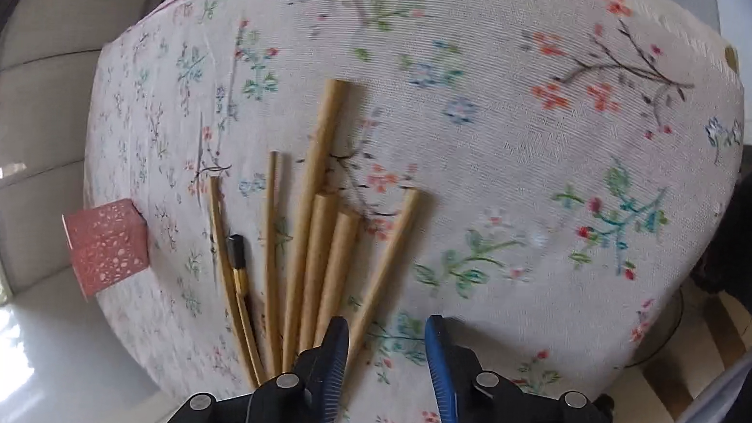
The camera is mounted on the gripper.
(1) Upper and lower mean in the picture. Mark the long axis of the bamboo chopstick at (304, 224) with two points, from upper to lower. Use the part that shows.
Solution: (336, 79) and (286, 372)
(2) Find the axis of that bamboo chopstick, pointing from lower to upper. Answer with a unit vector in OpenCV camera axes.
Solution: [0.26, -0.91, -0.33]
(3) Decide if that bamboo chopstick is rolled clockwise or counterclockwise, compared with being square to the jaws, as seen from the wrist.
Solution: Clockwise
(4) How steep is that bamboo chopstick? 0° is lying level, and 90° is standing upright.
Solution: 2°
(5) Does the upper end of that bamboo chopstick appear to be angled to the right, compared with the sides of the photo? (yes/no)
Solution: Yes
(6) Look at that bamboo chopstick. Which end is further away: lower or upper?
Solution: The lower end
